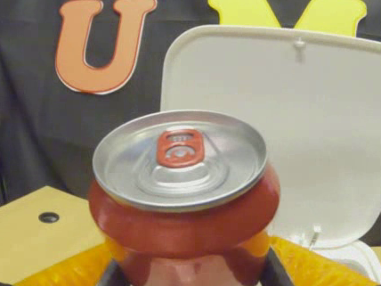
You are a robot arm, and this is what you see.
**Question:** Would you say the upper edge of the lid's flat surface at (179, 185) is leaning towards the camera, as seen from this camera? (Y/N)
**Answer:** N

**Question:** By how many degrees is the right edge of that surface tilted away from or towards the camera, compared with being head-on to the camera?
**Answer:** towards by 6 degrees

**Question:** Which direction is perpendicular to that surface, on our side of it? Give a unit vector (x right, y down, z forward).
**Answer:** [-0.06, -0.74, -0.67]

